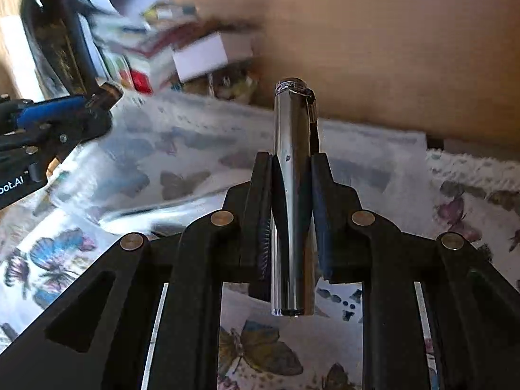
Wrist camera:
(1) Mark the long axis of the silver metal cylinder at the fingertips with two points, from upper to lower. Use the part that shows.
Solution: x=294, y=78 and x=291, y=315
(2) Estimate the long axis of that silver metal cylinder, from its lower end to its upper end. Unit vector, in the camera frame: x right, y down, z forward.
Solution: [0.06, -0.95, 0.30]
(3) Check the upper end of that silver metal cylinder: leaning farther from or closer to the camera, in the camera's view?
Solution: farther from the camera
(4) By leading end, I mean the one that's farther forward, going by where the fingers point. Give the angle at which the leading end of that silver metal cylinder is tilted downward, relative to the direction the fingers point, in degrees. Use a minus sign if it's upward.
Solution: -38
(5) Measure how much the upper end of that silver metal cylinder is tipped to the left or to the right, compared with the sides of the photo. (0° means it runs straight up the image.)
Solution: to the right by 1 deg
